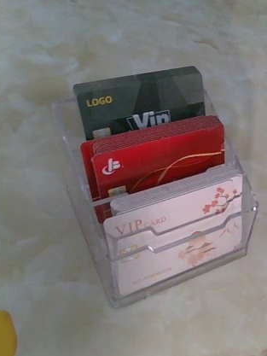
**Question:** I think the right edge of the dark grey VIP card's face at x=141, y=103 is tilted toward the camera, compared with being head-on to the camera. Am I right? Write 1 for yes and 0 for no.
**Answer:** 0

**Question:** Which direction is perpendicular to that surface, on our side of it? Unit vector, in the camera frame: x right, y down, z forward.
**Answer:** [0.32, 0.16, -0.93]

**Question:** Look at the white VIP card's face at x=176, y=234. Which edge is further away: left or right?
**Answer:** right

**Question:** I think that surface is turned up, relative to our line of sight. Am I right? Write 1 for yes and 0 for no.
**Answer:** 0

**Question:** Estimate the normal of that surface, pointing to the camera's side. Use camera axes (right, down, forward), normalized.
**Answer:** [0.36, 0.30, -0.88]

